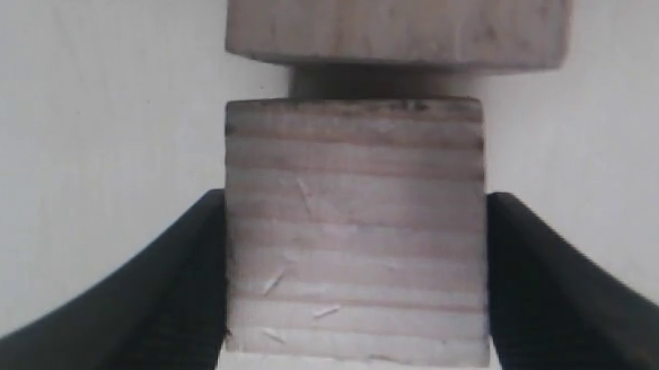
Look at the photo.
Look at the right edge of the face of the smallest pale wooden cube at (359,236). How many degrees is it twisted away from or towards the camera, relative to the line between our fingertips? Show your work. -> Normal (right, down, forward): [-0.11, 0.19, -0.98]
Line between the fingertips: [1.00, 0.02, -0.03]
Result: 5 degrees towards
